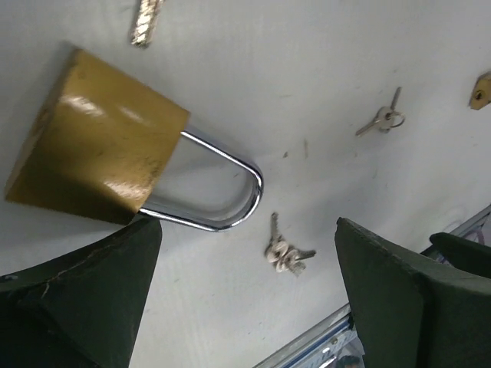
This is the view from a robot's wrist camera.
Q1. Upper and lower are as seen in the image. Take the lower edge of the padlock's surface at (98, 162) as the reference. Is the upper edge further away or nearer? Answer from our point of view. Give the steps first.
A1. Normal (right, down, forward): (0.50, 0.46, -0.73)
Result: Nearer.

